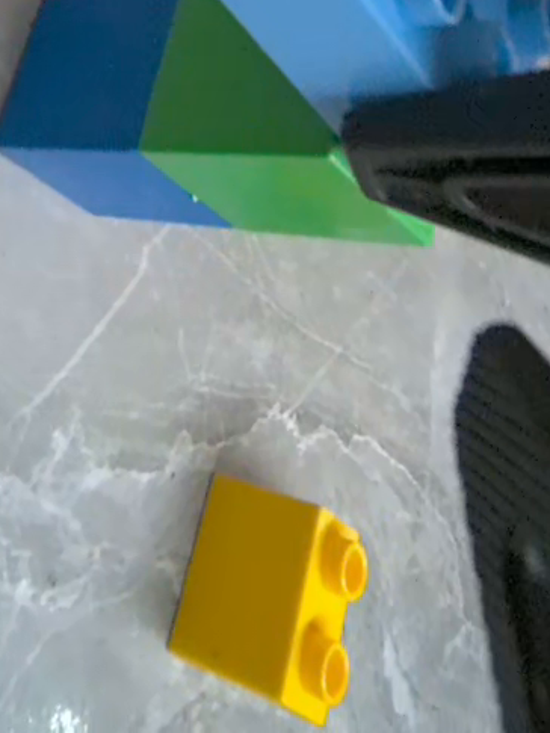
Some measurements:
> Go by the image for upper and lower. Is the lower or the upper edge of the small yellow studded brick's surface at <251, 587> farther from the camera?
the upper edge
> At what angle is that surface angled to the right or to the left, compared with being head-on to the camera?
33° to the left
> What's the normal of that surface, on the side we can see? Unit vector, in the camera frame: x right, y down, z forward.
(-0.51, -0.35, -0.78)
